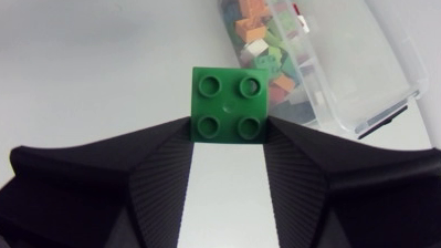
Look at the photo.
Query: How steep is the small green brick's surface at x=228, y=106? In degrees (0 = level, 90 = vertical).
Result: 27°
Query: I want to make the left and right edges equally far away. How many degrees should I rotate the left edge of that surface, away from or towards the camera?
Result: turn it 1° towards the camera
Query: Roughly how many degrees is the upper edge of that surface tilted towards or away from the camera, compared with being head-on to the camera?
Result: 5° towards the camera
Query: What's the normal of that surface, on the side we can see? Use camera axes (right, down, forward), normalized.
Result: x=-0.04, y=0.16, z=-0.99
